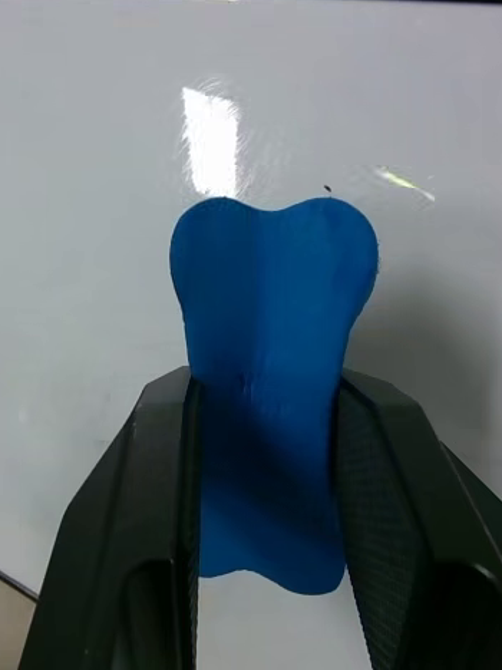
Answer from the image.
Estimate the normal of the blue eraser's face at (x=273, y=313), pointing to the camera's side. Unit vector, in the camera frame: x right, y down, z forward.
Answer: x=-0.18, y=0.02, z=-0.98
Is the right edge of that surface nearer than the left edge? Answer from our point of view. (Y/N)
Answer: Y
